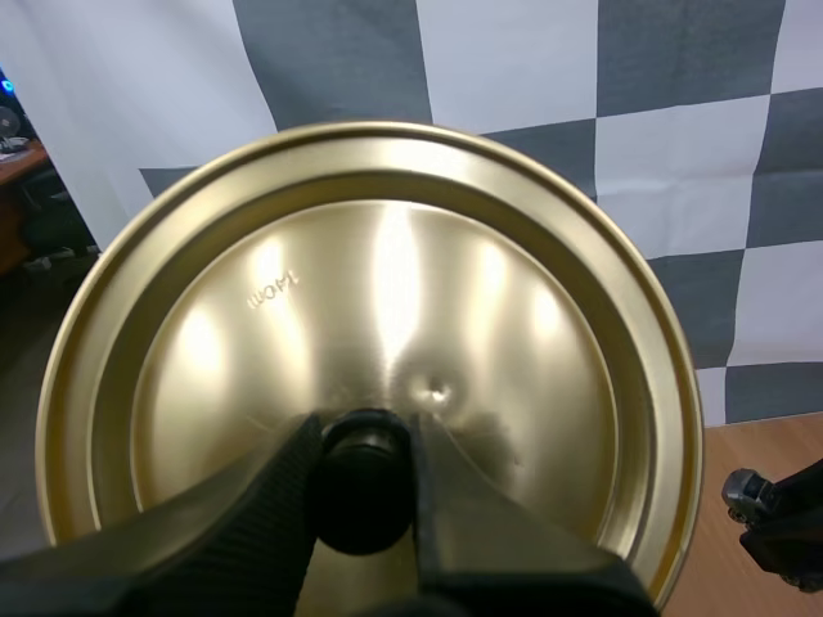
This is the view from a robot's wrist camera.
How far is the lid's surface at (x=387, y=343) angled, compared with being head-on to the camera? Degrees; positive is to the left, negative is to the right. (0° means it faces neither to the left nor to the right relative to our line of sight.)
3
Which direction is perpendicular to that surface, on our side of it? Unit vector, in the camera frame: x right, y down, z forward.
[-0.01, -0.04, -1.00]
